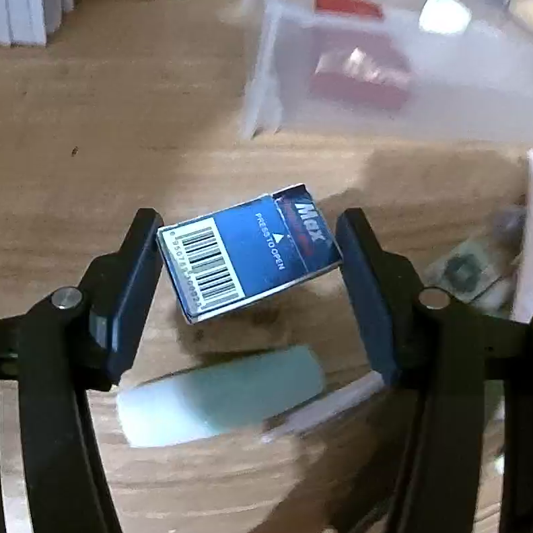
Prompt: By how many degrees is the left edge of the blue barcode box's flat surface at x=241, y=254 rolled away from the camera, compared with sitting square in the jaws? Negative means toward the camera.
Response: -5

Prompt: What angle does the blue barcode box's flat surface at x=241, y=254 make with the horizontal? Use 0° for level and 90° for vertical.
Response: 8 degrees

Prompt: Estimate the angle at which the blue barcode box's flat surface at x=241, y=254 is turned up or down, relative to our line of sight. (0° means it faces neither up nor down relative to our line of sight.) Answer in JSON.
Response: {"direction": "up", "degrees": 17}

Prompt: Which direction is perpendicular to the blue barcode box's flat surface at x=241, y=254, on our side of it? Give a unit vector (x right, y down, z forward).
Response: x=0.14, y=-0.26, z=-0.95

